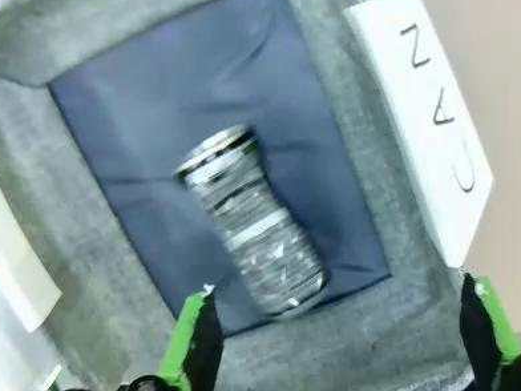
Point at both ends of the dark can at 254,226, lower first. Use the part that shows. 305,311 and 205,139
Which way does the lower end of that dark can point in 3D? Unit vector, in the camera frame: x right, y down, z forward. x=0.46, y=0.83, z=0.33
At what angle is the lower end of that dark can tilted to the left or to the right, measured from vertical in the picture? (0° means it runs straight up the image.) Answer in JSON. {"direction": "right", "degrees": 30}
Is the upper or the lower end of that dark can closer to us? Upper.
